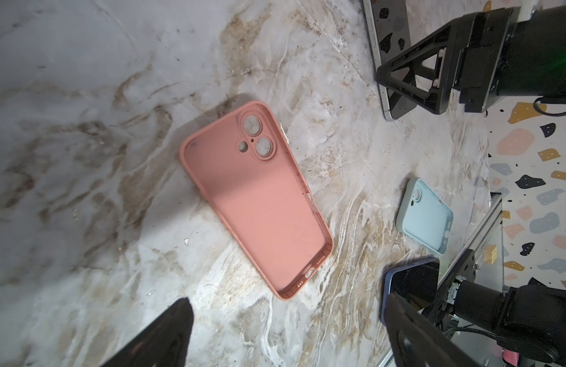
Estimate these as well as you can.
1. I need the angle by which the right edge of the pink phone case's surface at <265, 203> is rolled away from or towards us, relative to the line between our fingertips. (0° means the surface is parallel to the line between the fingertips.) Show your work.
Normal (right, down, forward): (0.50, 0.04, -0.87)
Line between the fingertips: (1.00, 0.00, -0.02)
Result: Away from us by 31°
